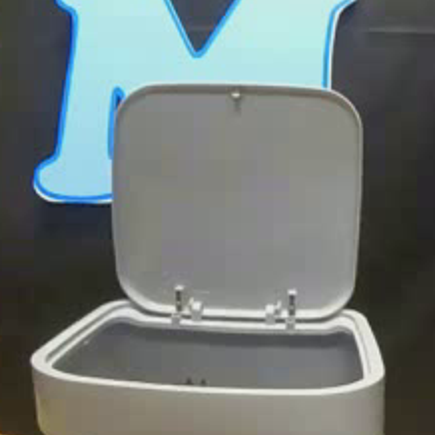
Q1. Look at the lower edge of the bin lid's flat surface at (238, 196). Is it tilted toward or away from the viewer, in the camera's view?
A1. Away from the viewer

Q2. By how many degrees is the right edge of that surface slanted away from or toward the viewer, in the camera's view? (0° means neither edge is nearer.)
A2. Toward the viewer by 6°

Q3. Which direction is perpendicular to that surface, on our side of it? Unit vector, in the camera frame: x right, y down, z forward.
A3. [-0.14, 0.19, -0.97]

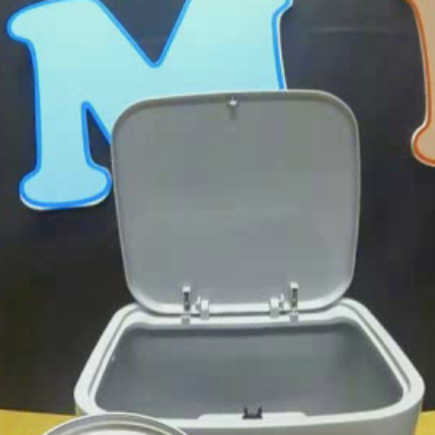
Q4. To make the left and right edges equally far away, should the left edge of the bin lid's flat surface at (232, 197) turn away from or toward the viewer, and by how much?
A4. Turn it away from the viewer by 2°

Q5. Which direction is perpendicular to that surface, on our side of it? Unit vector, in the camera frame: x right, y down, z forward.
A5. [0.00, 0.26, -0.96]

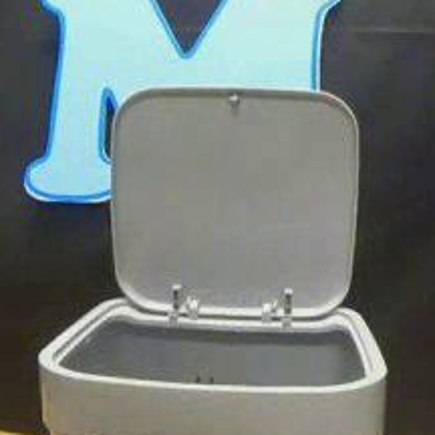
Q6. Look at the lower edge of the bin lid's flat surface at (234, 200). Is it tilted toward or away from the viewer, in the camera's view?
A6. Away from the viewer

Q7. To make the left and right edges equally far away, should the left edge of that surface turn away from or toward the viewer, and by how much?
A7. Turn it toward the viewer by 4°

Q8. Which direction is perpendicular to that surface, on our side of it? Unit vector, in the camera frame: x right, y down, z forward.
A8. [-0.10, 0.21, -0.97]

